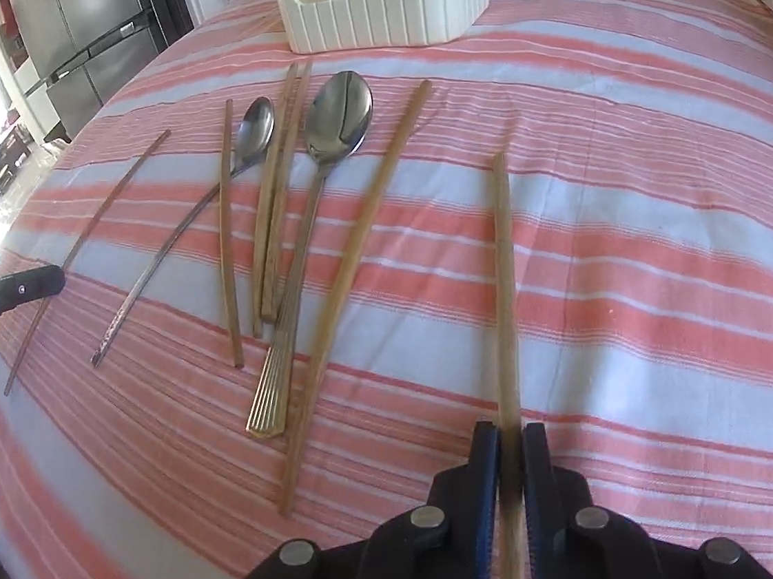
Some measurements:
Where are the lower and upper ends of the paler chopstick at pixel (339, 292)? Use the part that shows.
(283, 515) and (428, 80)
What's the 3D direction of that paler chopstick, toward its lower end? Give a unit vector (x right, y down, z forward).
x=-0.23, y=0.83, z=-0.51
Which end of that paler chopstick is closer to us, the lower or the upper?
lower
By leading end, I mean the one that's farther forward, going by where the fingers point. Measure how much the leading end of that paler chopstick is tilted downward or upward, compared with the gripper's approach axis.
up by 46 deg
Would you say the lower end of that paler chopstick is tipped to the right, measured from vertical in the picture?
nope
